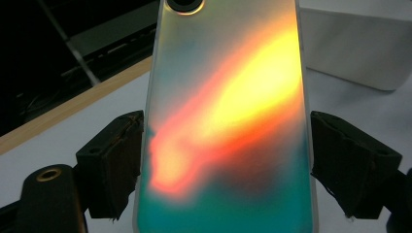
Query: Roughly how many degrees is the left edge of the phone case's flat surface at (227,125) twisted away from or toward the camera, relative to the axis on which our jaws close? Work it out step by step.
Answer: Normal (right, down, forward): [-0.01, -0.16, -0.99]
Line between the fingertips: [1.00, 0.01, 0.00]
Result: 0 deg.
